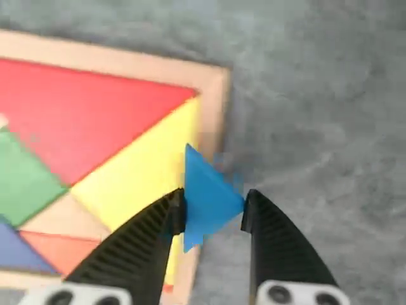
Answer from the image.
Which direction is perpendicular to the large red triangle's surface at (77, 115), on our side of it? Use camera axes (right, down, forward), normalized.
x=0.00, y=0.32, z=-0.95
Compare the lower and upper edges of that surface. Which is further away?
lower
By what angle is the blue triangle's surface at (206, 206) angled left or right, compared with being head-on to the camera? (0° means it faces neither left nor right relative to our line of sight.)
right by 2 degrees
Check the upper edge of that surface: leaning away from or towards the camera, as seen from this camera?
towards
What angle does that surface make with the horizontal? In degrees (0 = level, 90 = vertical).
2 degrees
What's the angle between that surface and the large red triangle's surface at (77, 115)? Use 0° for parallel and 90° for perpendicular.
3 degrees
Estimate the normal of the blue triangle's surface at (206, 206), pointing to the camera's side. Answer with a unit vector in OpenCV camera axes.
x=0.03, y=0.36, z=-0.93
